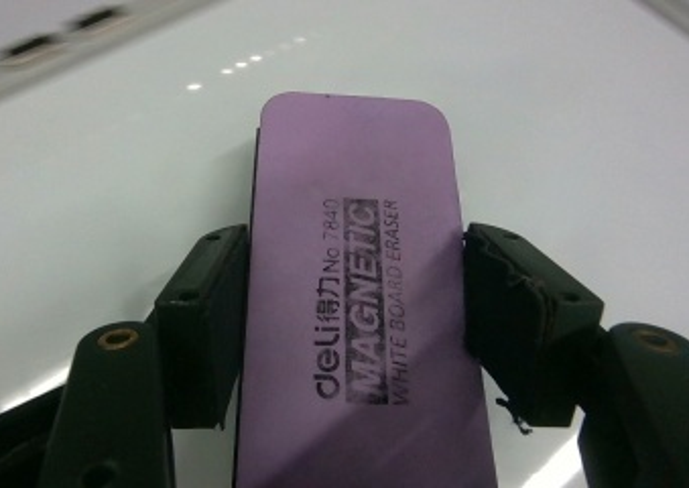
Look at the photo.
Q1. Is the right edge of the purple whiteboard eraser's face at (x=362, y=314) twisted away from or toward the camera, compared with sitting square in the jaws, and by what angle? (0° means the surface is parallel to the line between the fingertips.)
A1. 5 degrees away

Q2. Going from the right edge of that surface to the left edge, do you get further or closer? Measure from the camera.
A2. Closer

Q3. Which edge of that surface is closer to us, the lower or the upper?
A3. Lower

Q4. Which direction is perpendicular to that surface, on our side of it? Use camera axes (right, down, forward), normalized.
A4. x=0.15, y=-0.40, z=-0.90

